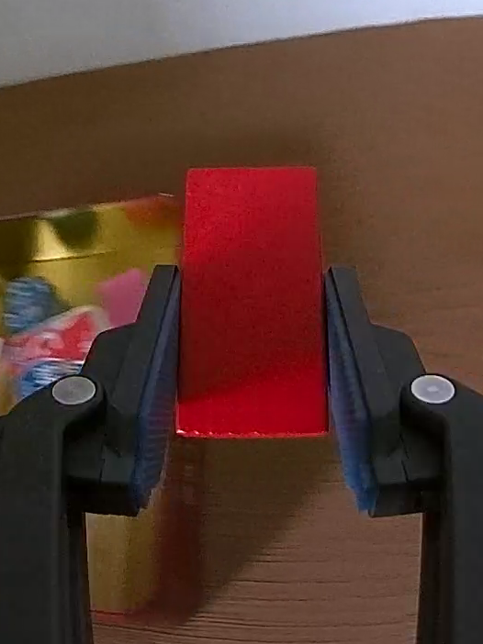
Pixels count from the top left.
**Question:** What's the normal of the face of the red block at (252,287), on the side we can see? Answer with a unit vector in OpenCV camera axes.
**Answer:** [-0.05, -0.14, -0.99]

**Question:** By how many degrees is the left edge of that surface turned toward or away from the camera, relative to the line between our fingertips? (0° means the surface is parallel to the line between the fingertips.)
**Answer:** away from the camera by 3°

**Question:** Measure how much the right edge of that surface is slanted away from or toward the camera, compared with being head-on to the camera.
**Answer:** toward the camera by 2°

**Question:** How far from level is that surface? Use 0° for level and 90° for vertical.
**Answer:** 25°

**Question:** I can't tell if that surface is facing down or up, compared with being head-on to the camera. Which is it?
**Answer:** up

